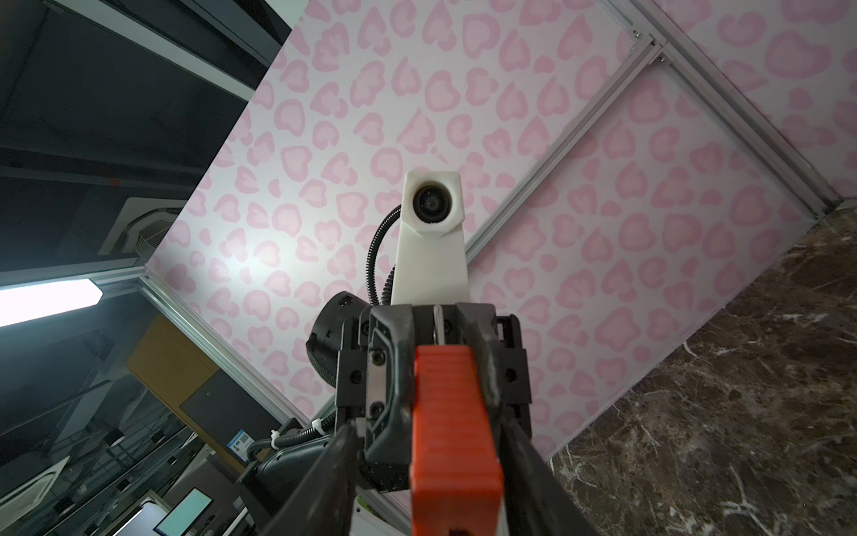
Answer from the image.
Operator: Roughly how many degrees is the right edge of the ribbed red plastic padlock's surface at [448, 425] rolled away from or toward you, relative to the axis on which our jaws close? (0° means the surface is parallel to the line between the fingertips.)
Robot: away from me by 1 degree
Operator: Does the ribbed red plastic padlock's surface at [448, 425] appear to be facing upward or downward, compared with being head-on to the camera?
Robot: upward
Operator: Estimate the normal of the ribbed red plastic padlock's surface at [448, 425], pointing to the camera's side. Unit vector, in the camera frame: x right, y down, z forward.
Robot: [0.02, -0.90, -0.43]
